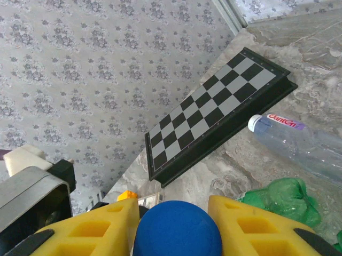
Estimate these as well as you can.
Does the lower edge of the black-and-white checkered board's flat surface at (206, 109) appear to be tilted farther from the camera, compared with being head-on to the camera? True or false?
False
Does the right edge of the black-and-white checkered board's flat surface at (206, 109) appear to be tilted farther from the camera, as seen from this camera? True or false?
False
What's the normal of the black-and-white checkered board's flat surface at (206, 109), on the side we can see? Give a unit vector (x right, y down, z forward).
[-0.66, -0.55, -0.51]
